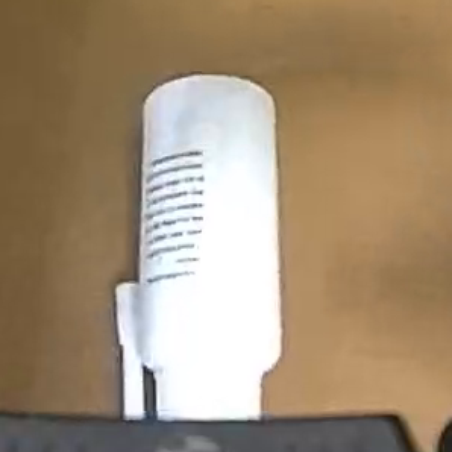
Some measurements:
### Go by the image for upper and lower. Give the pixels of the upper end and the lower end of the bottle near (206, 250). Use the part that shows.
(212, 75) and (199, 423)

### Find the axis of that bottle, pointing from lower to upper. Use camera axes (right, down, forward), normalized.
(0.03, -0.98, 0.21)

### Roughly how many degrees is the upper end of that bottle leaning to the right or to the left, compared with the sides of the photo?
2 deg right.

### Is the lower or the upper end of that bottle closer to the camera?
Lower.

